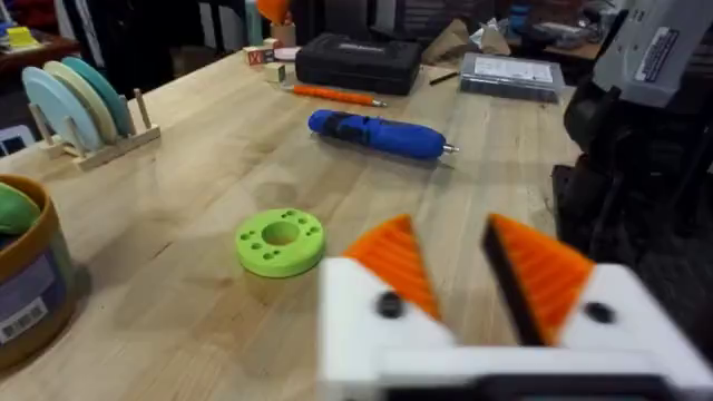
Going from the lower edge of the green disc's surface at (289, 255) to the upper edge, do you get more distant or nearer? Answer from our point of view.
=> More distant.
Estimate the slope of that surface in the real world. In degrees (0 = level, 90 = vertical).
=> 1°.
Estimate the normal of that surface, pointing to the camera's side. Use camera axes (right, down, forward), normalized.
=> [0.04, -0.81, -0.59]
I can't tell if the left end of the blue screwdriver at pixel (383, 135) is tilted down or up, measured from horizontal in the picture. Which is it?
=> Up.
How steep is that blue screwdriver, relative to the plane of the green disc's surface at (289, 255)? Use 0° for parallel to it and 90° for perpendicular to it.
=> 1°.
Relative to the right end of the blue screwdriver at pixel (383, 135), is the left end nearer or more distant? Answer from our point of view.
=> More distant.
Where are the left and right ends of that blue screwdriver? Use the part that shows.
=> (309, 118) and (458, 152)
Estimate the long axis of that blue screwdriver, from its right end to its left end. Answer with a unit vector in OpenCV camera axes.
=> [-0.90, -0.26, 0.34]
